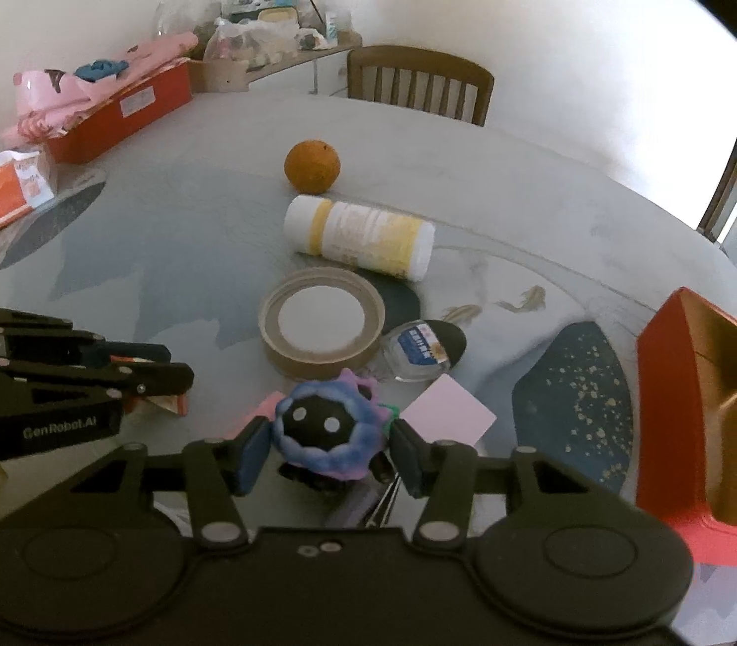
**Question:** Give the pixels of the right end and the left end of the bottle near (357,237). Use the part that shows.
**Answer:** (431,255) and (283,221)

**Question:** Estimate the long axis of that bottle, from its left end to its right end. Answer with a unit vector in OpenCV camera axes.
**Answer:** (0.94, 0.28, -0.19)

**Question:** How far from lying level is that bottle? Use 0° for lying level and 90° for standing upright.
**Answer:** 1 degree.

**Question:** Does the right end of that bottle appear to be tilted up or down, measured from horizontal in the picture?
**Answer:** Down.

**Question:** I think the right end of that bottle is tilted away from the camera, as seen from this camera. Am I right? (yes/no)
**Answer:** No.

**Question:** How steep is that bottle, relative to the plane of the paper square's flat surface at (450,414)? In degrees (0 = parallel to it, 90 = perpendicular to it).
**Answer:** 1 degree.

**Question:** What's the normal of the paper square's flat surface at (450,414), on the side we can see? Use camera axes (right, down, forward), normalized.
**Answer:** (0.05, -0.61, -0.79)

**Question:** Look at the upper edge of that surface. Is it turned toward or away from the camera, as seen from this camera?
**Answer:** Away from the camera.

